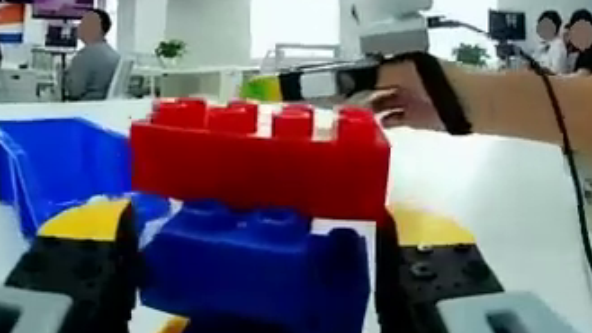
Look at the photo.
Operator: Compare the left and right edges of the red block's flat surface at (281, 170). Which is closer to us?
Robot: Right
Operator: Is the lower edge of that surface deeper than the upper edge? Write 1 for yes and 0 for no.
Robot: 1
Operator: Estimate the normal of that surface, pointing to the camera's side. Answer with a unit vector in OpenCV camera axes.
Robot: (-0.12, 0.29, -0.95)
